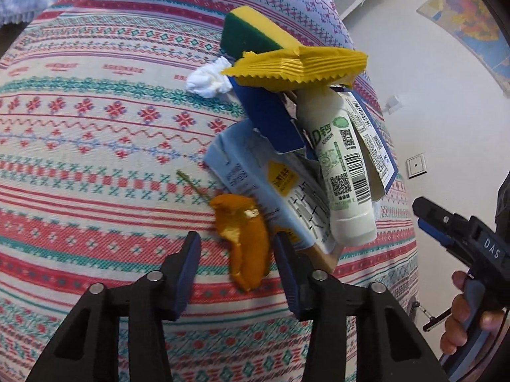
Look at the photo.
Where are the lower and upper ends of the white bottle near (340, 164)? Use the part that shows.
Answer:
(356, 246) and (312, 85)
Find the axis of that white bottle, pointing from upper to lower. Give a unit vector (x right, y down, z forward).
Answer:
(0.29, 0.96, 0.08)
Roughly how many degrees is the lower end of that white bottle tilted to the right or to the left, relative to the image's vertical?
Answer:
15° right.
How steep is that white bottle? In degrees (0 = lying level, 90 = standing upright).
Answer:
11°.
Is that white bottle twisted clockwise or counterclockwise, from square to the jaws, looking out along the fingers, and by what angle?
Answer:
18° CCW.
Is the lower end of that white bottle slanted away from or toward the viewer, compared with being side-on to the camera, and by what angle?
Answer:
5° away.
